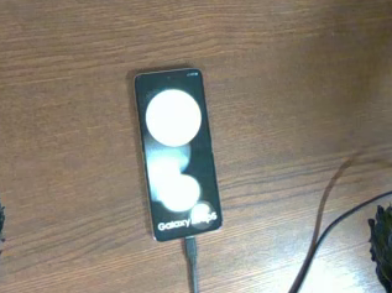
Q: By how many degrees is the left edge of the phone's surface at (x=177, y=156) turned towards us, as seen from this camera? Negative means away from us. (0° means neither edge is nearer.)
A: 12
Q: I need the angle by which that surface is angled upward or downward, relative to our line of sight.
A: 3 degrees downward.
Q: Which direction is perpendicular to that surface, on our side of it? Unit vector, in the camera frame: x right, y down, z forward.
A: (0.25, 0.03, -0.97)
